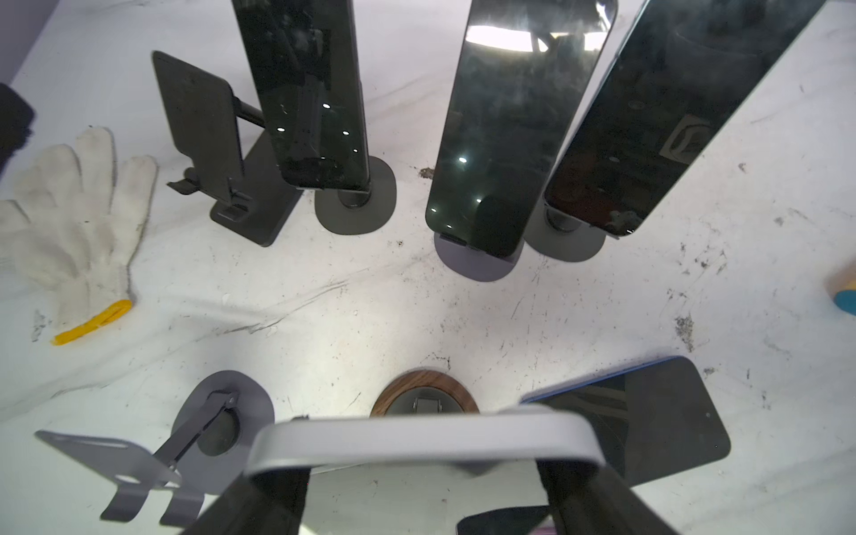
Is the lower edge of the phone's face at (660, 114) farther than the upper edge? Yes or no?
yes
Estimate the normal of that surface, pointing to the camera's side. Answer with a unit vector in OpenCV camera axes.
[-0.35, 0.55, -0.76]
